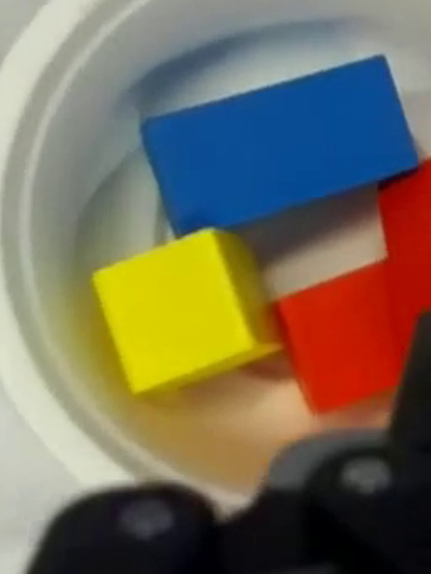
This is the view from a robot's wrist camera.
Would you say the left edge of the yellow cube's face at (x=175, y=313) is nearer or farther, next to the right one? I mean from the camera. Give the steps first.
Normal (right, down, forward): [-0.20, -0.07, -0.98]
Result: Farther
